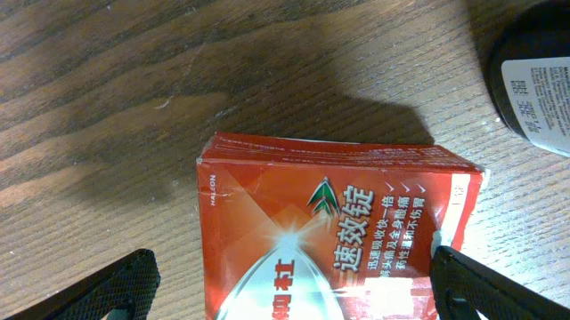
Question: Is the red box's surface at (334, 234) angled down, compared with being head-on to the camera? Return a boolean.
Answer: true

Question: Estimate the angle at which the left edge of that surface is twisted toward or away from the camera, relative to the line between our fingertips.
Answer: toward by 1 deg

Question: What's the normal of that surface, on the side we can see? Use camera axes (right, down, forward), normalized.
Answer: (0.01, 0.24, -0.97)

